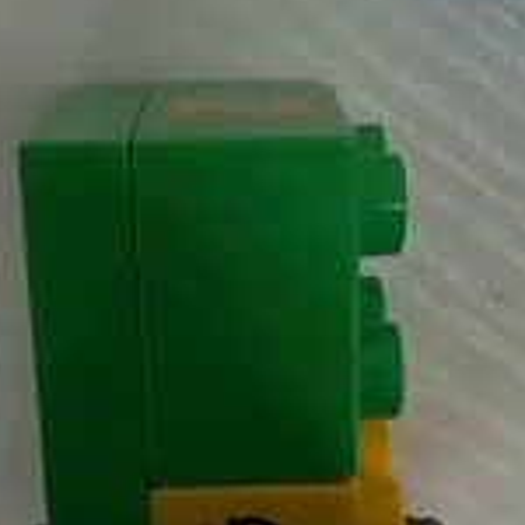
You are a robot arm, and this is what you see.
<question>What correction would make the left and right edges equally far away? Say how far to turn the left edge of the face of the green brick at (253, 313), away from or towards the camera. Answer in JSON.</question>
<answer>{"turn": "away", "degrees": 2}</answer>
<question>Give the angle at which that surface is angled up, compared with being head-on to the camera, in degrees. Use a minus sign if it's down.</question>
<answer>-19</answer>
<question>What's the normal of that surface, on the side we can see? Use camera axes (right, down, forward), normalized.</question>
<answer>(0.04, 0.30, -0.95)</answer>
